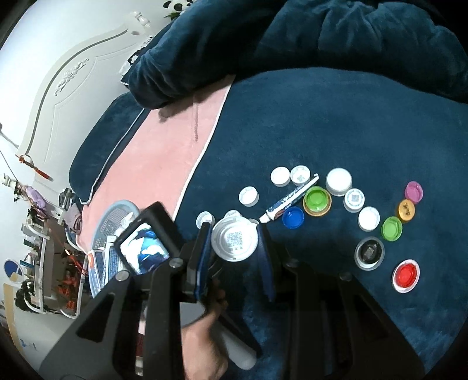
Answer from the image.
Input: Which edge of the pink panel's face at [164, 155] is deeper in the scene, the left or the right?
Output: Left
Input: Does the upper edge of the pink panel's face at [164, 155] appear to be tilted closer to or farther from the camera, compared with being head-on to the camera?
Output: Farther
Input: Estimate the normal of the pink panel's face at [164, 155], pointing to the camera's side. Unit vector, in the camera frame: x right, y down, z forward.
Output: x=-0.42, y=-0.44, z=-0.80
